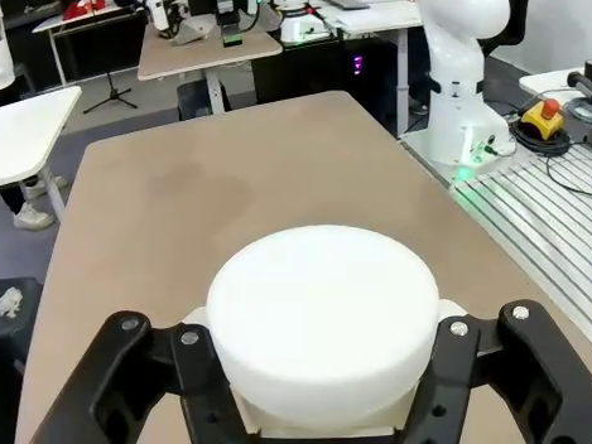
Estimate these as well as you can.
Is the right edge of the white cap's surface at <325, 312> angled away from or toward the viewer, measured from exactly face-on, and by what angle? 7° toward.
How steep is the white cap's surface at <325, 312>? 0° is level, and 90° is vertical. 4°.
